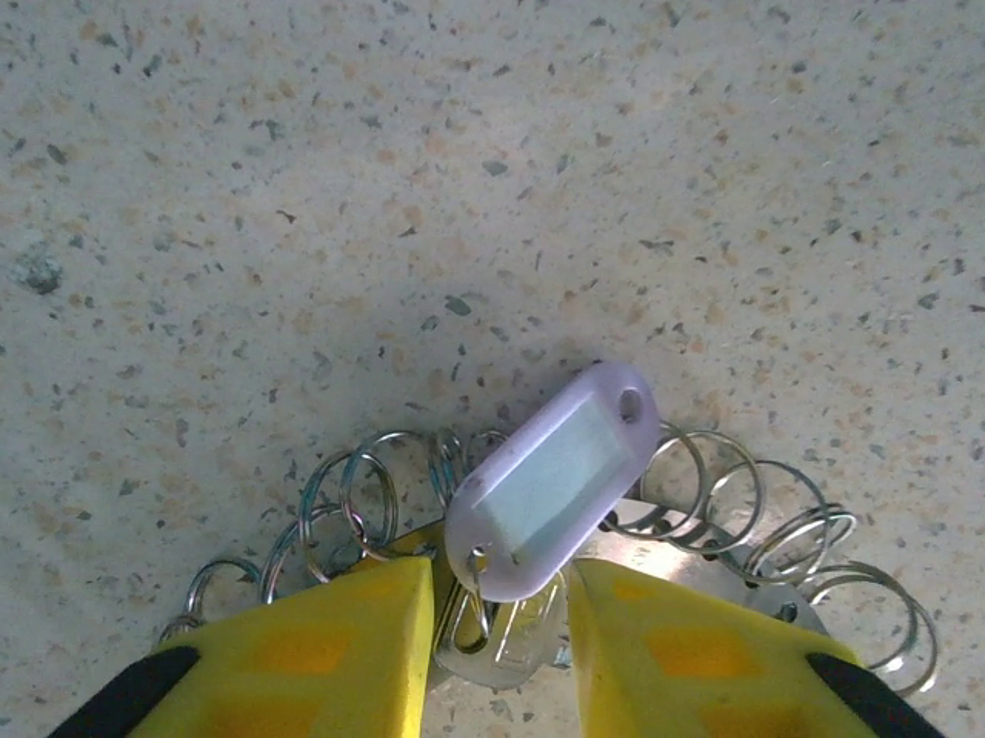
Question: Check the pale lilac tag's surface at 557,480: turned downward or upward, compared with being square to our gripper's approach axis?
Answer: up

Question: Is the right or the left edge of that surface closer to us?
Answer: left

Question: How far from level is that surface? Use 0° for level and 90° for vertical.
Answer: 26 degrees

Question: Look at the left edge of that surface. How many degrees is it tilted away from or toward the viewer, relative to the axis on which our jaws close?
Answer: 33 degrees toward

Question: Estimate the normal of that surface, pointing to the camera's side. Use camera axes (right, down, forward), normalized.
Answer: [0.52, -0.08, -0.85]

